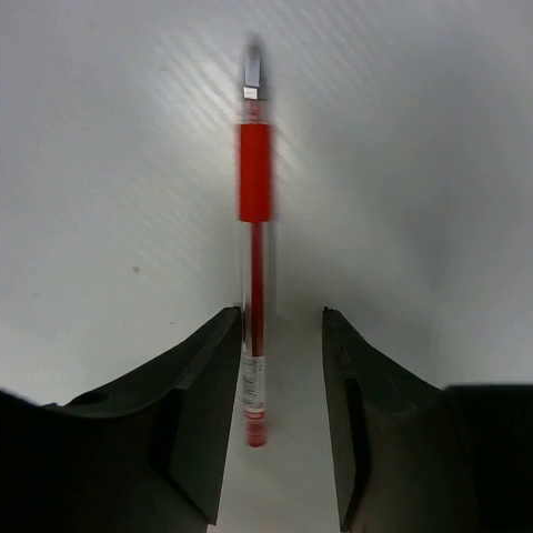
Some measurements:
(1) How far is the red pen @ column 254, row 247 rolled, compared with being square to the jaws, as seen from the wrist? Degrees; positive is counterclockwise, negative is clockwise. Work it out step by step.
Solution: Ends: upper column 253, row 41; lower column 255, row 446
Axis, lower to upper (right, down, forward): (0.01, -0.95, -0.32)
Fingers: (0.04, -0.76, 0.64)
Result: -2
